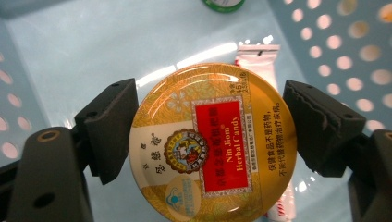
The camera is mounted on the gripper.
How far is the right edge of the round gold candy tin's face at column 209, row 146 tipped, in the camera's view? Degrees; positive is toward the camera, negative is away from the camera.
-8
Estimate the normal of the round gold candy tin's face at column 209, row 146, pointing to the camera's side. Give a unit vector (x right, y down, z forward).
(0.06, -0.02, -1.00)
